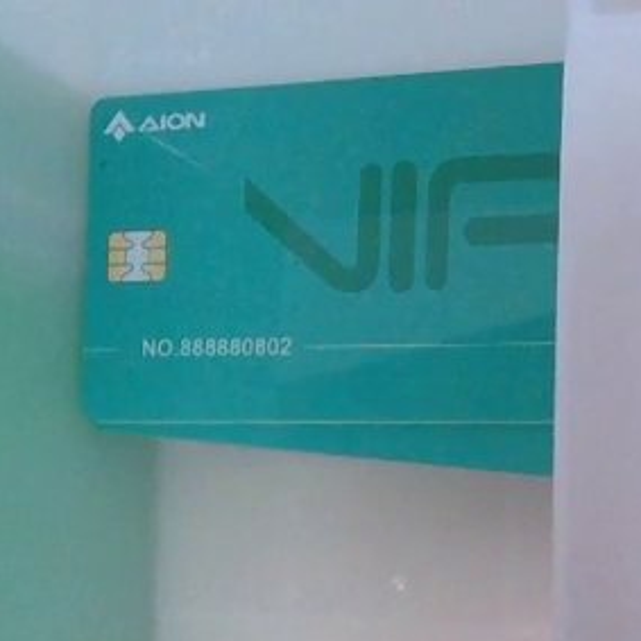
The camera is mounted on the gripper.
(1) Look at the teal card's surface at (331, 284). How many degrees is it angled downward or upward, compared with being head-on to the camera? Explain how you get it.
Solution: Normal (right, down, forward): x=-0.50, y=-0.17, z=-0.85
Result: 13° upward
